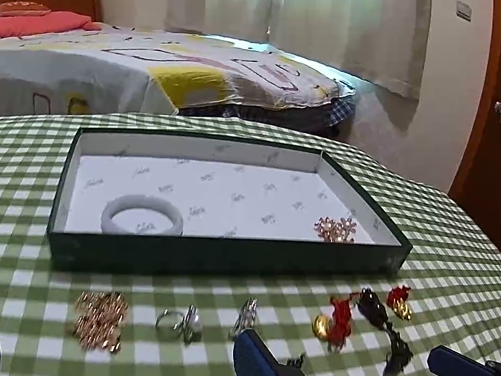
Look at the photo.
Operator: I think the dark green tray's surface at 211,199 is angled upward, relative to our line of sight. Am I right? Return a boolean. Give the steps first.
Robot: Normal (right, down, forward): [0.25, -0.86, -0.44]
Result: True
